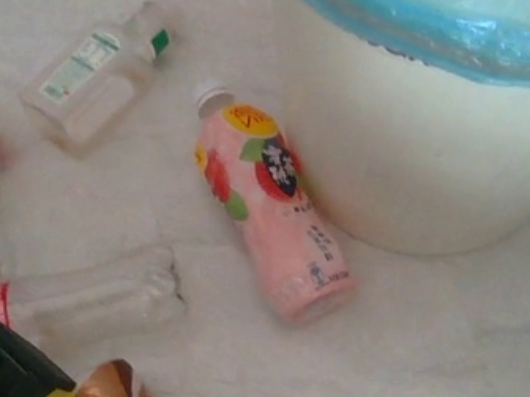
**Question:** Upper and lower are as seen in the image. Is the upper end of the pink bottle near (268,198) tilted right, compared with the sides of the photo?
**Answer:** no

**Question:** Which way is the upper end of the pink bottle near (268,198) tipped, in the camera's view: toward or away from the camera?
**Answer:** away from the camera

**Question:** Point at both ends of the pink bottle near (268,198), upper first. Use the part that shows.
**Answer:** (211,80) and (324,313)

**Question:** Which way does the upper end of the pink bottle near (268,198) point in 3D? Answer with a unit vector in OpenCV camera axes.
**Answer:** (-0.40, -0.82, 0.42)

